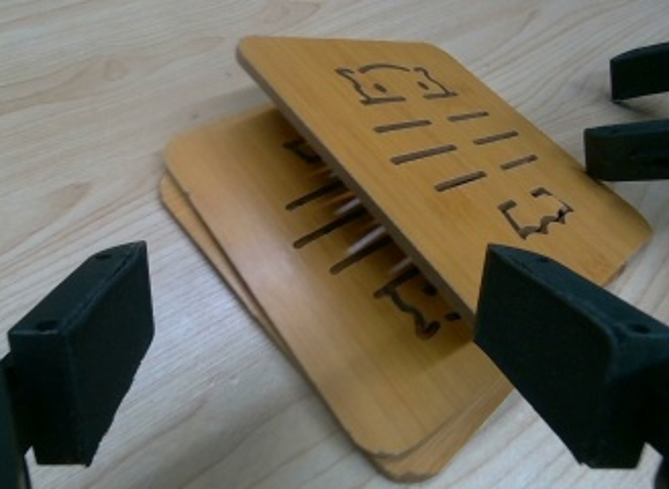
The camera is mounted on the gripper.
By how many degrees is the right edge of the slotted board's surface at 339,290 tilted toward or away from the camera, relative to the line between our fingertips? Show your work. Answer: Normal (right, down, forward): [0.24, -0.51, -0.83]
Line between the fingertips: [0.99, 0.00, 0.15]
Result: Away from the camera by 7 deg
